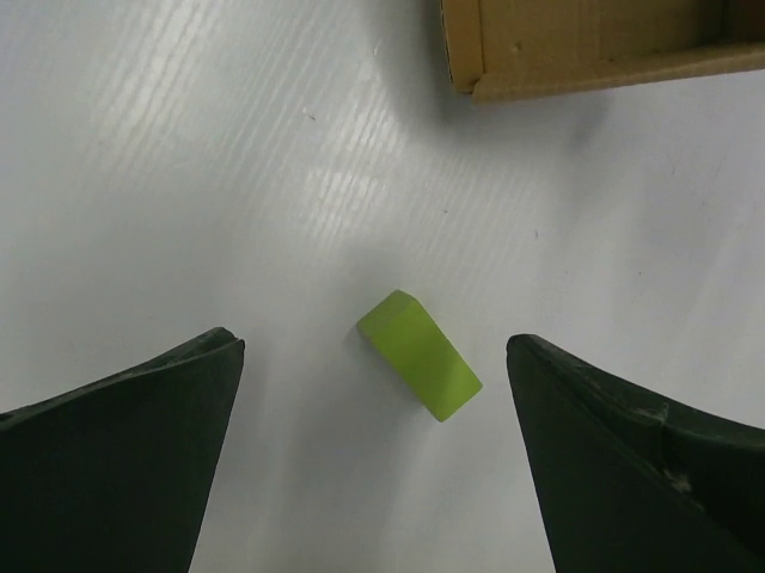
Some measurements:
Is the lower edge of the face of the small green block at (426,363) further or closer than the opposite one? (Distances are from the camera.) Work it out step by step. Normal (right, down, forward): [0.23, 0.22, -0.95]
Result: further
